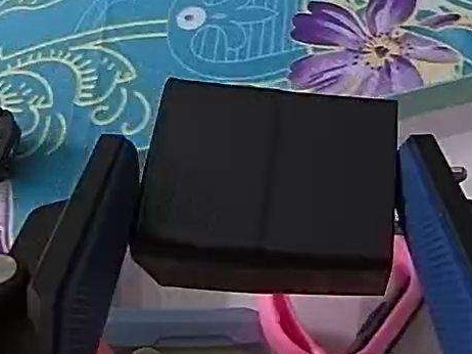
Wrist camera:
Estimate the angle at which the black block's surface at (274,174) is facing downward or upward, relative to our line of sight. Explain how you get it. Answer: Normal (right, down, forward): (-0.05, -0.45, -0.89)
Result: up by 27 deg
